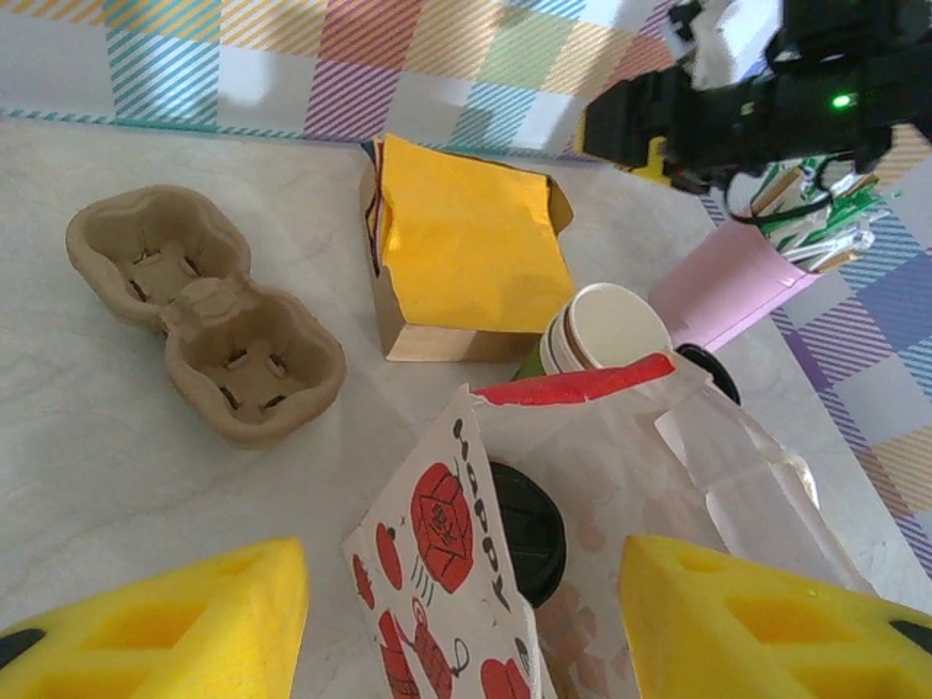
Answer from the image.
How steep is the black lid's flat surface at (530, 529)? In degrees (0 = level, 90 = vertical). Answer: 5 deg.
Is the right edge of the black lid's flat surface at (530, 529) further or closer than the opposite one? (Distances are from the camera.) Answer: Further.
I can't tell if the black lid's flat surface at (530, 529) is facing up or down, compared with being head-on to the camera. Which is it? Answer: Up.
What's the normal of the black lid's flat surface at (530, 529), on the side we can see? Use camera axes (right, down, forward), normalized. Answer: [0.34, -0.56, -0.75]
